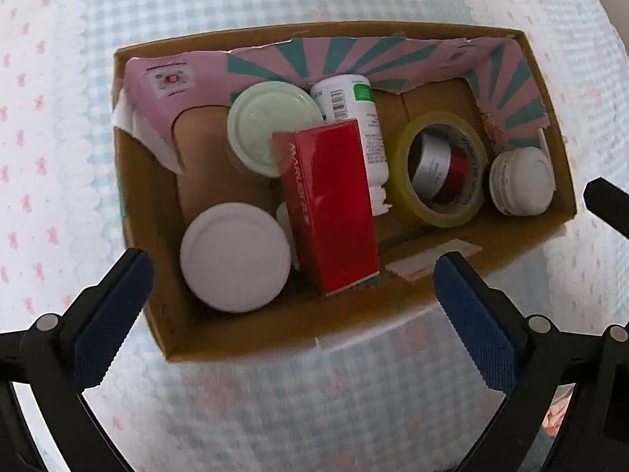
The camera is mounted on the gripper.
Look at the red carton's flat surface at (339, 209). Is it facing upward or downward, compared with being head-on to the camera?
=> downward
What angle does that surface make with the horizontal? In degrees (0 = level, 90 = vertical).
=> 16 deg
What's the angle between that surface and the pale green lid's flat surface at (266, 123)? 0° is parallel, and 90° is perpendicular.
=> 14 deg
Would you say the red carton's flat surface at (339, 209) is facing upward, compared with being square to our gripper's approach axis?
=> yes
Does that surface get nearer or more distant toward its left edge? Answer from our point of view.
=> nearer
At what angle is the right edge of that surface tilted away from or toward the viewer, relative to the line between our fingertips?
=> 17 deg away from the viewer
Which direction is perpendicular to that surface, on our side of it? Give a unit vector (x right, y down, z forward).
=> x=0.35, y=0.27, z=-0.89
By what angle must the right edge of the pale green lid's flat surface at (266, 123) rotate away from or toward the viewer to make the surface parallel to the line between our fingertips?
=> turn it 10 deg toward the viewer
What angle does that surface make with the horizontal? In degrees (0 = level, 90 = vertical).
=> 2 deg
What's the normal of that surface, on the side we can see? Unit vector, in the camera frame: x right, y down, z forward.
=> x=0.24, y=0.06, z=-0.97
